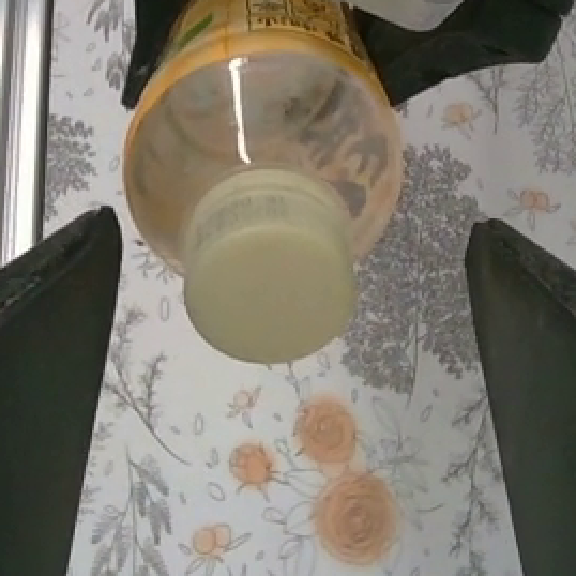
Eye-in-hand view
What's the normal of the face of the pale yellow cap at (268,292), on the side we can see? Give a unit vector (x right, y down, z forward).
(0.04, 0.60, -0.80)
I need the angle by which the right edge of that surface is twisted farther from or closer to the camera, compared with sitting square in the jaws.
farther by 3 degrees
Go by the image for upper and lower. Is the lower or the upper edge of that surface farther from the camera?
lower
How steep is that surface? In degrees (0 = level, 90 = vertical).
44 degrees
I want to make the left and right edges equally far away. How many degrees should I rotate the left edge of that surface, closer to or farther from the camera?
turn it farther from the camera by 2 degrees
